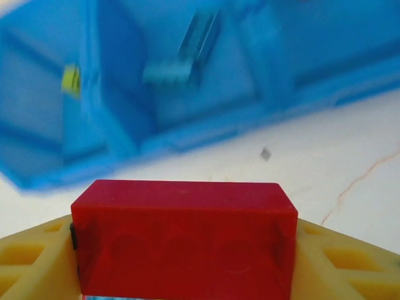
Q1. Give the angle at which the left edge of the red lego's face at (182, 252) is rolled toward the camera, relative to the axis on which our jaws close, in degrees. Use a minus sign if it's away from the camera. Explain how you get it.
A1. Normal (right, down, forward): [0.01, 0.26, -0.96]
Line between the fingertips: [1.00, 0.00, 0.07]
Result: -3

